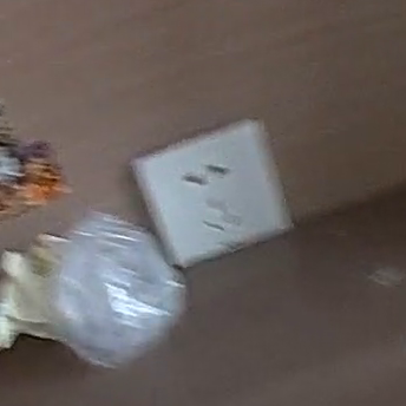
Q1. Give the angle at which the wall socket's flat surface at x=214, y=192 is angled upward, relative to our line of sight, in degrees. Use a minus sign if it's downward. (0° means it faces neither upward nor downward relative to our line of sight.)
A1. -22

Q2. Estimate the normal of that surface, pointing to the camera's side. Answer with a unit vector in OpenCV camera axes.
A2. [0.03, 0.39, -0.92]

